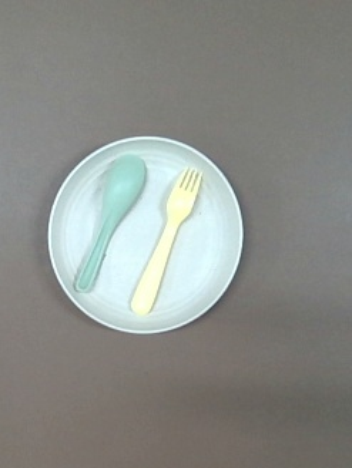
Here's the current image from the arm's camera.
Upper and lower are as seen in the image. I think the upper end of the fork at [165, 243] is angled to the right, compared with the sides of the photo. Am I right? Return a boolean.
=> true
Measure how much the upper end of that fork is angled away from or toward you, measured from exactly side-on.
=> toward me by 3°
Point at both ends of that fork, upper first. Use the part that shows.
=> [194, 169] and [137, 314]
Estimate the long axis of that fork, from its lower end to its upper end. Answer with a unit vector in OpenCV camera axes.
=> (0.36, -0.93, -0.03)
